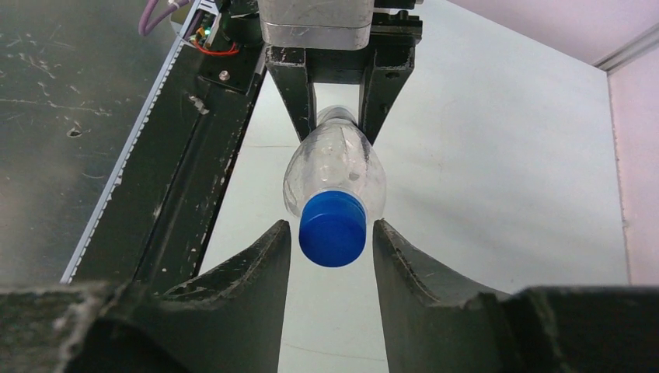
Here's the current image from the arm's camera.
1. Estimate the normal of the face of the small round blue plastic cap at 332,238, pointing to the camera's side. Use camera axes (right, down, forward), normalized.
x=-0.01, y=0.35, z=-0.94
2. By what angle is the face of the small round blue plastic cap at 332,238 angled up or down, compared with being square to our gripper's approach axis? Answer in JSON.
{"direction": "up", "degrees": 30}
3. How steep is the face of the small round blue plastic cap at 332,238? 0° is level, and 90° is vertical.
40 degrees.
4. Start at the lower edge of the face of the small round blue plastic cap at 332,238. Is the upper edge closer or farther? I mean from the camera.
Closer.
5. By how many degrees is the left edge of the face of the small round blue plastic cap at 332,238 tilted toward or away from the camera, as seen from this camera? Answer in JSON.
{"direction": "none", "degrees": 0}
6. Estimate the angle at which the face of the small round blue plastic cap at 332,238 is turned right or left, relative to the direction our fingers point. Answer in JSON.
{"direction": "none", "degrees": 0}
